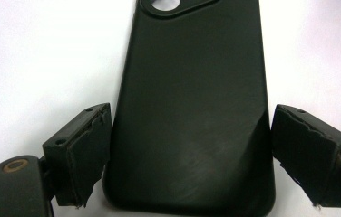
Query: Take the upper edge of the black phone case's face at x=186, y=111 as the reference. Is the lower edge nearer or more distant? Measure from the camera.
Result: Nearer
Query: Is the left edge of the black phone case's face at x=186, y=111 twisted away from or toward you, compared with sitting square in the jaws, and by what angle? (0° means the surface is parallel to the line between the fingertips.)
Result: 1 deg toward
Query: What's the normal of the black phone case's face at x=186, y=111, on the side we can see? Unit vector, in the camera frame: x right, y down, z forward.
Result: (0.00, -0.28, -0.96)
